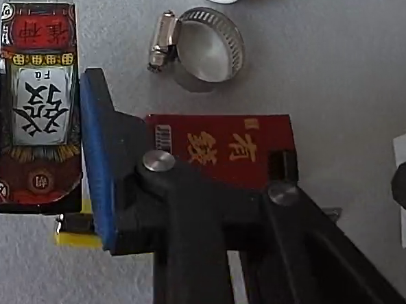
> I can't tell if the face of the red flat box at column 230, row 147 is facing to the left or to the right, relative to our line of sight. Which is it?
To the right.
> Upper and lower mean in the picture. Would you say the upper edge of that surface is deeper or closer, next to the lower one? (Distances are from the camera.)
Deeper.
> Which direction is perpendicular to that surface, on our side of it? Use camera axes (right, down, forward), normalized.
(0.46, -0.20, -0.86)
